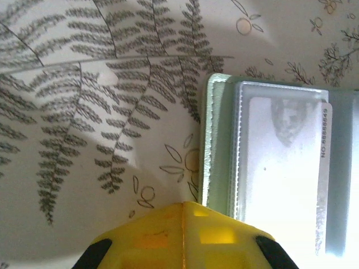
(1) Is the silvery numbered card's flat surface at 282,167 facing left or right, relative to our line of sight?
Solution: right
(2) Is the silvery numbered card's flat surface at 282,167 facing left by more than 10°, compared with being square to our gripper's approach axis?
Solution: no
